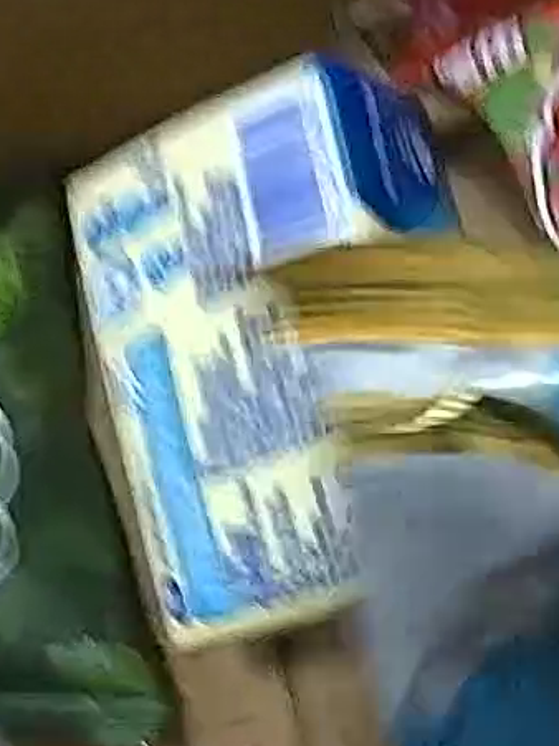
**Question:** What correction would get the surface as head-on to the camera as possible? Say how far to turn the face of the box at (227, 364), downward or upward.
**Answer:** turn it downward by 2 degrees

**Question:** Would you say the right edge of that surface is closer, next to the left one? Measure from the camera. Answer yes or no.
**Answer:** yes

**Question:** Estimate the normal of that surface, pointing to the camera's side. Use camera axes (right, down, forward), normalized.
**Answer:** (-0.55, -0.02, -0.84)

